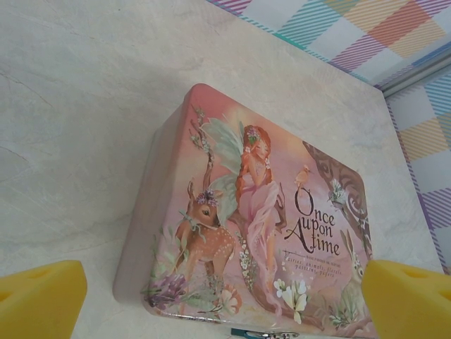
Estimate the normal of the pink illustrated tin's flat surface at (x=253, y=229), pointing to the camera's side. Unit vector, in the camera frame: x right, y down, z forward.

[0.58, -0.32, -0.75]

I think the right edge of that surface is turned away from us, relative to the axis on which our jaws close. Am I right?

Yes.

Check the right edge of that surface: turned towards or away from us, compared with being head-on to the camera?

Away.

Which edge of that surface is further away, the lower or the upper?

Upper.

